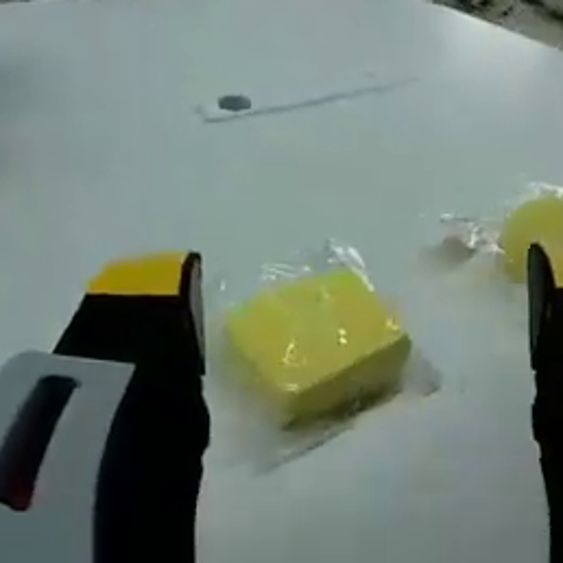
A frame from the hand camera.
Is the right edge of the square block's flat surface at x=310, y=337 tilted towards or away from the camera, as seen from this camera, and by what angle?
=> Away by 3 degrees.
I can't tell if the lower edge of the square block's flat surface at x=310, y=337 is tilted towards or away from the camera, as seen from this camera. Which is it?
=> Towards.
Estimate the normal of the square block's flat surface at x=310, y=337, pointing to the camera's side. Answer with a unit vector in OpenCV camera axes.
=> x=0.02, y=-0.68, z=-0.73
